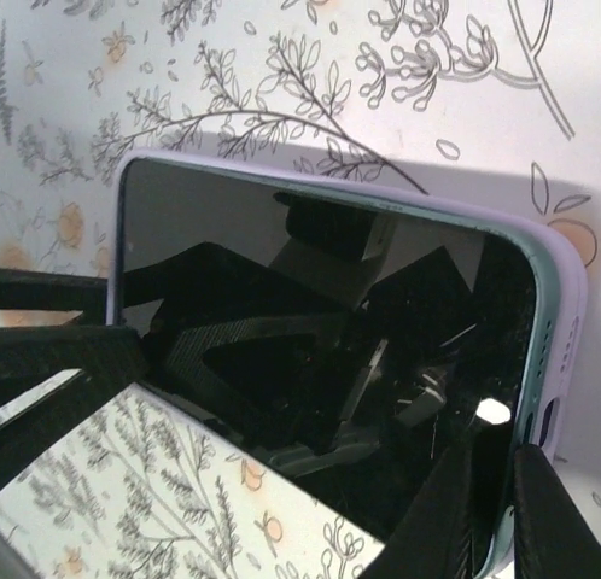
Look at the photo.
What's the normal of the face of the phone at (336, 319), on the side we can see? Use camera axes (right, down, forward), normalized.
x=-0.76, y=0.06, z=-0.65
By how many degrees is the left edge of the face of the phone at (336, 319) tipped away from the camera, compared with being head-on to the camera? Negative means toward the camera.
46
